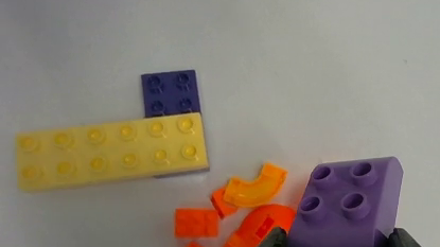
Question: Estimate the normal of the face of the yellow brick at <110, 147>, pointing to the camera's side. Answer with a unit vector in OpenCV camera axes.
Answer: (-0.04, -0.33, -0.94)

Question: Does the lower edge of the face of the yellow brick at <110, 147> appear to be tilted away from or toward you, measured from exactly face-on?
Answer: Toward me

